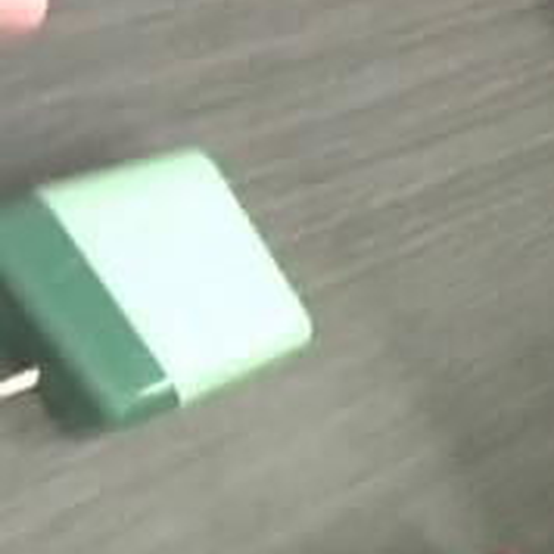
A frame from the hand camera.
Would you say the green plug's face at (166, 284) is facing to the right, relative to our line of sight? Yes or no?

Yes

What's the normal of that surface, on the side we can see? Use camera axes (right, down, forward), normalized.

[0.40, -0.23, -0.89]

